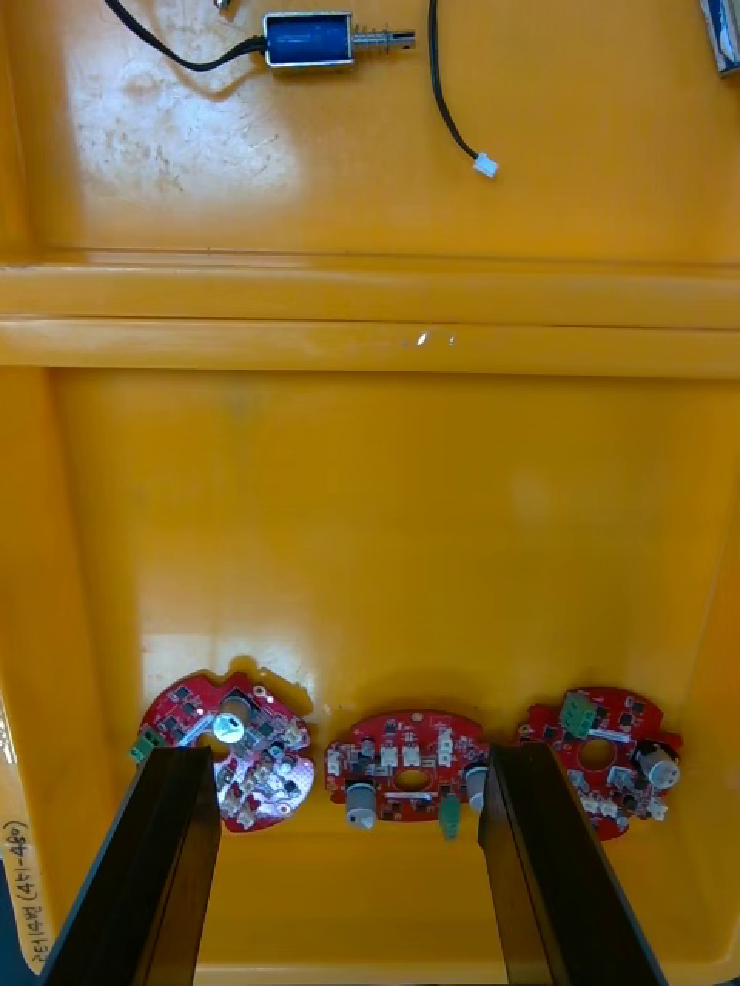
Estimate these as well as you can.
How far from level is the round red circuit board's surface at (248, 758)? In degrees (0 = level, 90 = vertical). 9 deg
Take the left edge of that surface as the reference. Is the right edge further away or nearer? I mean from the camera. Nearer
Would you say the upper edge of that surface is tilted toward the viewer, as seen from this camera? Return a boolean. True
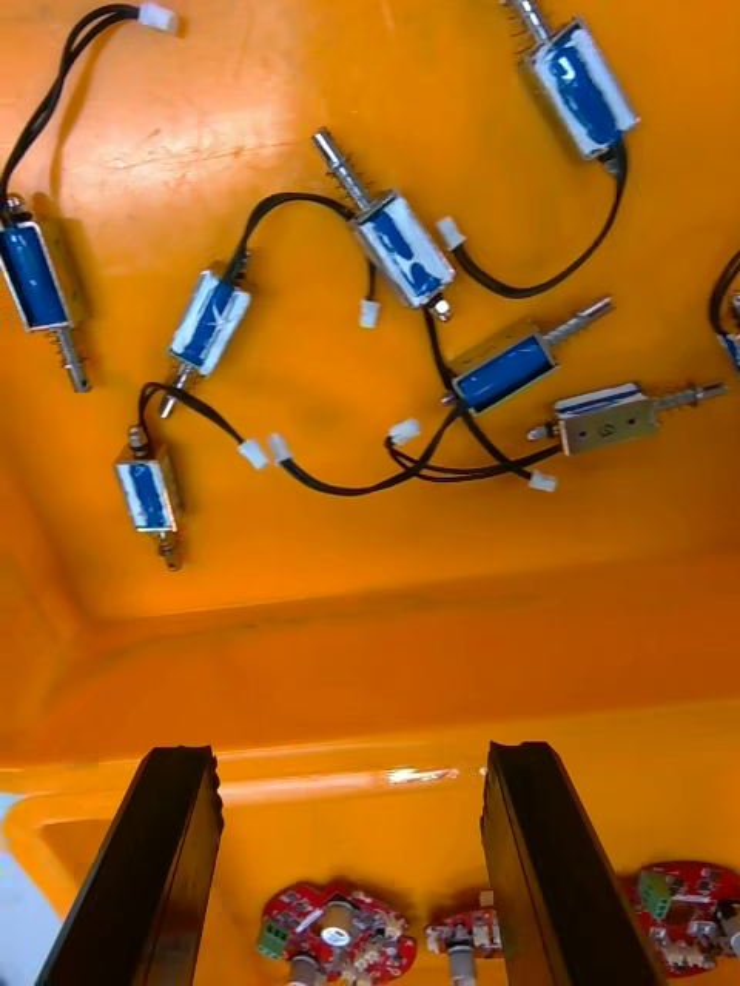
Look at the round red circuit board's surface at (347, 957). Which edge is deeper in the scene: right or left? The left edge
